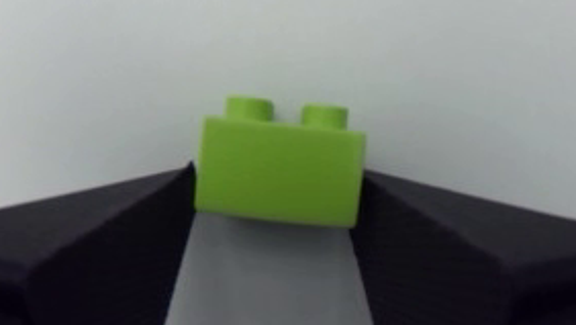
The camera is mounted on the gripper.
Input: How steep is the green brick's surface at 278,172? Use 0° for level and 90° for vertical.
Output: 9 degrees
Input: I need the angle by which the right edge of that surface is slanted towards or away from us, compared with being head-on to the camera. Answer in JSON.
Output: {"direction": "none", "degrees": 0}
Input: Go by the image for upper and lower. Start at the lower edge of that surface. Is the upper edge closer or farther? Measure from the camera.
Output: closer
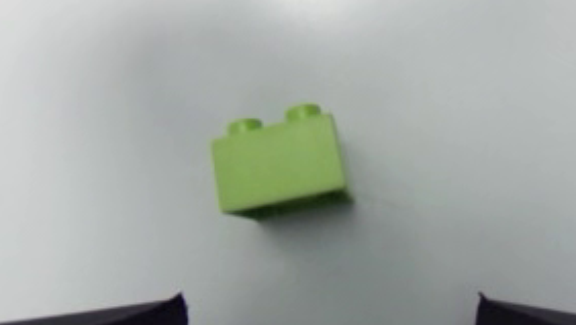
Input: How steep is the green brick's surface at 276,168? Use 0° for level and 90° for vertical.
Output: 1 degree
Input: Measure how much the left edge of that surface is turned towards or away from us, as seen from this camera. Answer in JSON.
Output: {"direction": "away", "degrees": 13}
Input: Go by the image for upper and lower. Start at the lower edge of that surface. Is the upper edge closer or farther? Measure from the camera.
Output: farther
